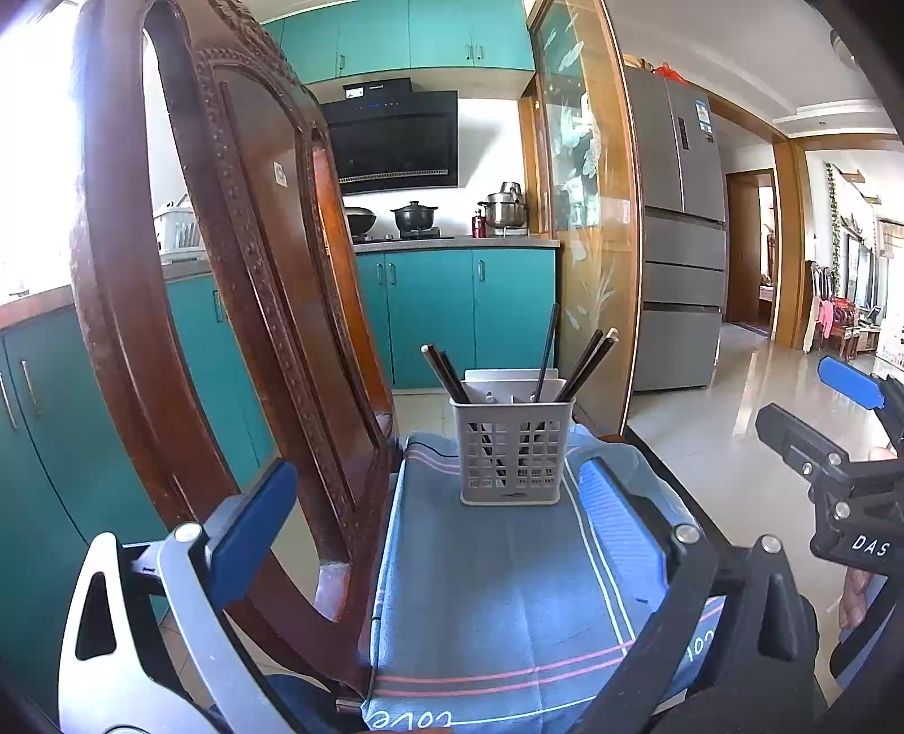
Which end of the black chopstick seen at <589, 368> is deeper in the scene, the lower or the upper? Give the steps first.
Ends: lower <559, 404>; upper <617, 330>
Axis, upper to lower (right, down, forward): x=-0.30, y=0.67, z=0.68
Result: Lower.
